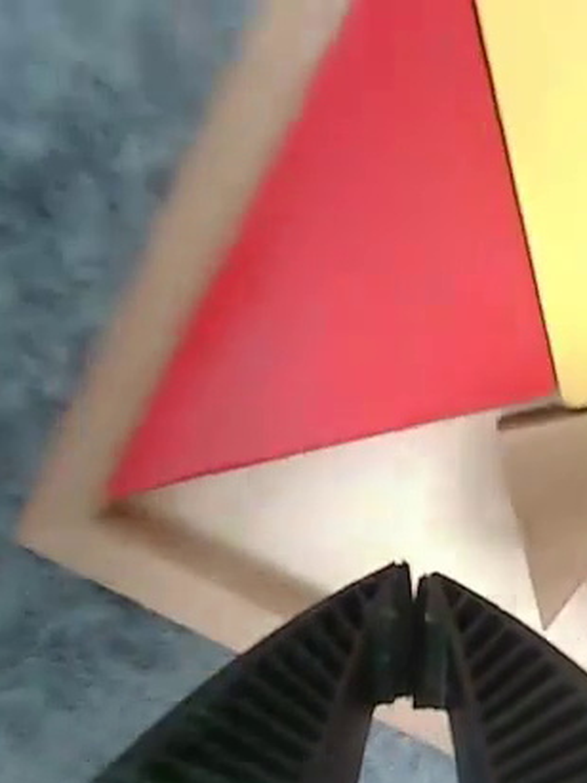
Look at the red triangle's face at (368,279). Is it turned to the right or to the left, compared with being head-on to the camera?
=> to the left
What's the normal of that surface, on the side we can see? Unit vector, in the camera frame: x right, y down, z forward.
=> x=-0.23, y=0.26, z=-0.94
